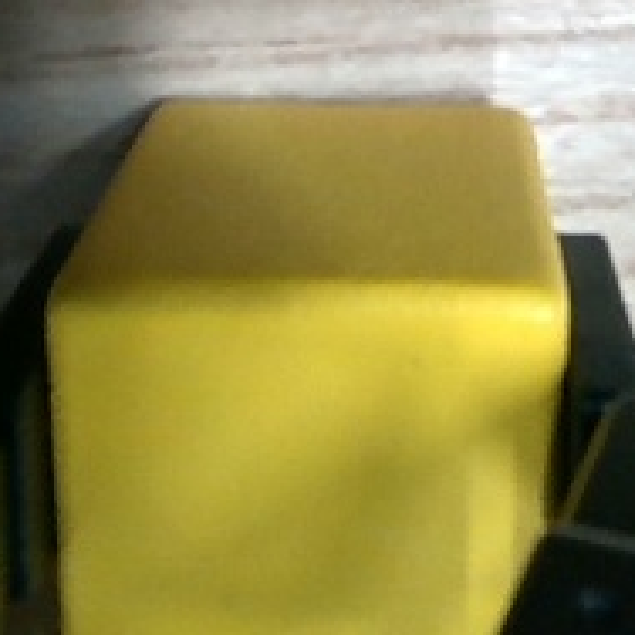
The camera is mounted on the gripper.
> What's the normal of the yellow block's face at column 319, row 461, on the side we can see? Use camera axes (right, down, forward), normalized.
[-0.07, 0.51, -0.86]
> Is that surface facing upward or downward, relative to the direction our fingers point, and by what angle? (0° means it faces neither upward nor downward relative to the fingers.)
4 degrees down
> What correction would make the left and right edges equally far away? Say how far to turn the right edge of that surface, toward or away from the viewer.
Turn it 5 degrees away from the viewer
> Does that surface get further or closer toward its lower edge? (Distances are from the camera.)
Further
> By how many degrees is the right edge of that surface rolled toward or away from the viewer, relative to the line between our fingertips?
0 degrees
